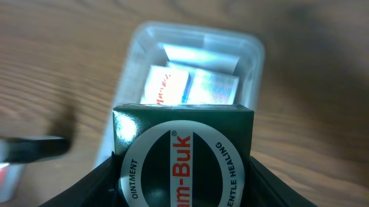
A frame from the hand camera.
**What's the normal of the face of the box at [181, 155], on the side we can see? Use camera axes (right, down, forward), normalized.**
x=-0.01, y=0.08, z=-1.00

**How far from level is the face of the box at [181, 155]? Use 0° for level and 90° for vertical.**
16°

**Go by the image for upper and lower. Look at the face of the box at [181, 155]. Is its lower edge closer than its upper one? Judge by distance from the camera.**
No

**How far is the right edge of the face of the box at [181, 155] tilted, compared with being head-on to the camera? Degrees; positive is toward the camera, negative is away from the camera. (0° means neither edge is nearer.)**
2

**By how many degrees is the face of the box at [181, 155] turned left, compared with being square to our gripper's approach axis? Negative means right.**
1

